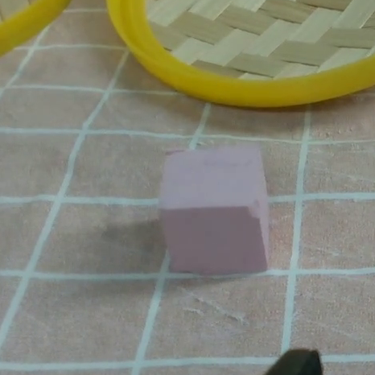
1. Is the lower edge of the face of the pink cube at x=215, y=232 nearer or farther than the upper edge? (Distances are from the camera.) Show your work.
Normal (right, down, forward): x=-0.13, y=0.66, z=-0.74
Result: farther
